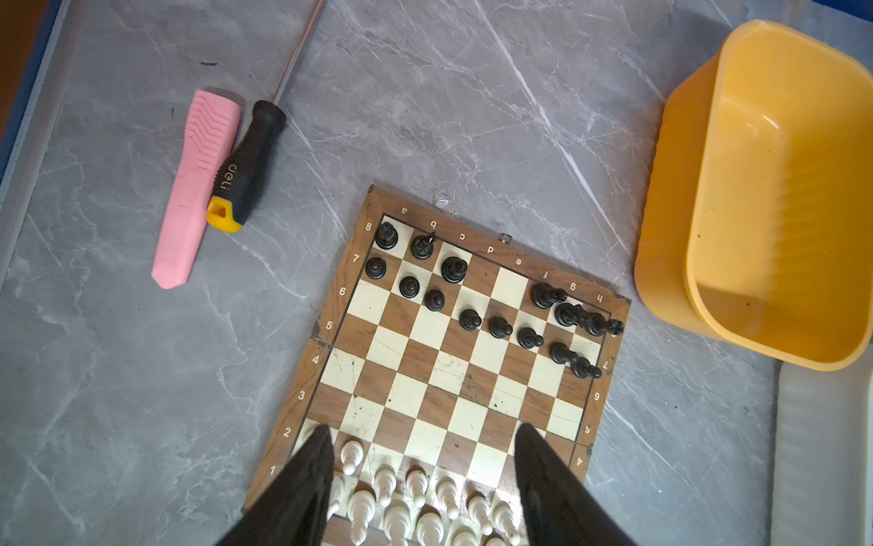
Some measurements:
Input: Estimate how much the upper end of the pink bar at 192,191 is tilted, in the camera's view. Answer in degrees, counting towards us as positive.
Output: -5
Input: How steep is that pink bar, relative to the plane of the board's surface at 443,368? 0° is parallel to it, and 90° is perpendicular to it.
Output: 4°.
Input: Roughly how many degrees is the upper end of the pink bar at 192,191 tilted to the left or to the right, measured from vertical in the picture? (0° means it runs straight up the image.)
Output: Right by 15°.
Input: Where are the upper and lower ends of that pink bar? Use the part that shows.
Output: 219,94 and 166,288
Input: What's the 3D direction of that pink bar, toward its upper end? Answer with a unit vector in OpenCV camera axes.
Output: (0.23, -0.97, 0.06)
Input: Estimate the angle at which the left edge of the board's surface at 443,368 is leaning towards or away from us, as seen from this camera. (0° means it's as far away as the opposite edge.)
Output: Towards by 11°.
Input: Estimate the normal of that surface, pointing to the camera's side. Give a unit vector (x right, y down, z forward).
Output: (0.16, -0.08, -0.98)
